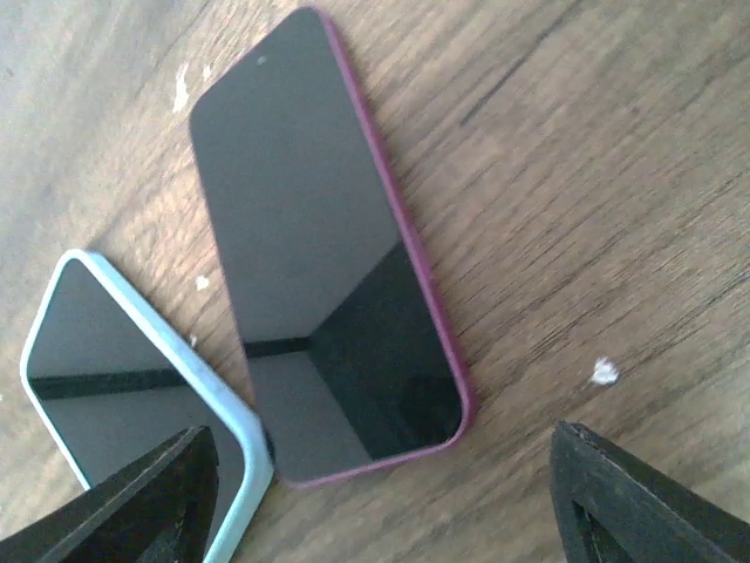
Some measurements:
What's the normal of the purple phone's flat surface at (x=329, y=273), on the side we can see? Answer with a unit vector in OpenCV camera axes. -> (-0.51, -0.07, -0.86)
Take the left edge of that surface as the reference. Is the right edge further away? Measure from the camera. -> no
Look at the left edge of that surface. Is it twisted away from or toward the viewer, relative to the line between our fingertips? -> away
